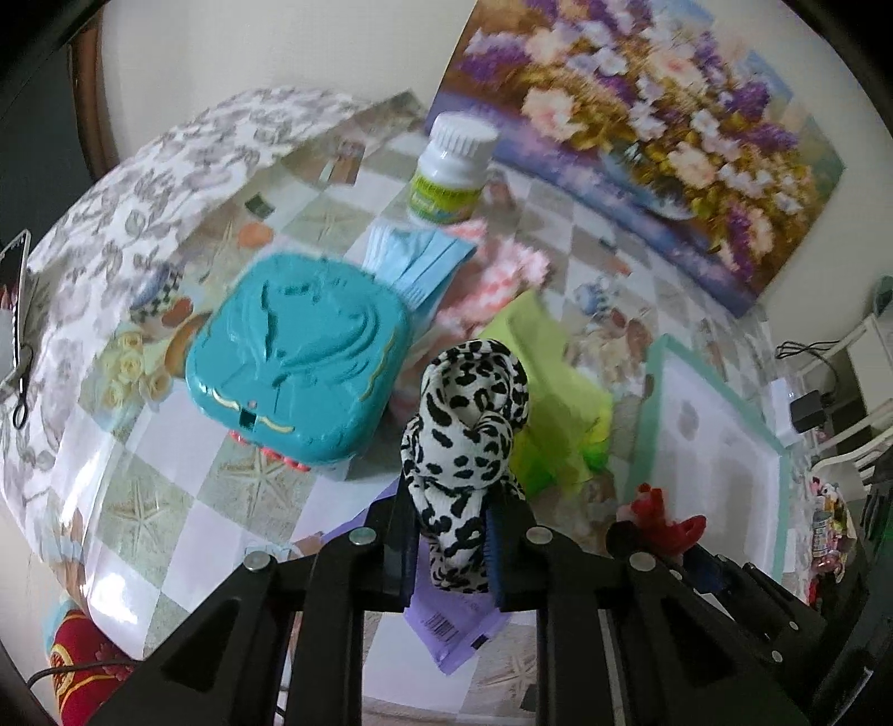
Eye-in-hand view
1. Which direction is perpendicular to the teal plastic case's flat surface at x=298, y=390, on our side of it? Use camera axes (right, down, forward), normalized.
(0.26, -0.39, -0.88)
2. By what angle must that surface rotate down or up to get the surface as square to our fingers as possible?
Turn it down by 36 degrees
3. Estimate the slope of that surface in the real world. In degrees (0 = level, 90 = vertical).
5 degrees
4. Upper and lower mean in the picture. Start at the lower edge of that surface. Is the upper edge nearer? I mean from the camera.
No
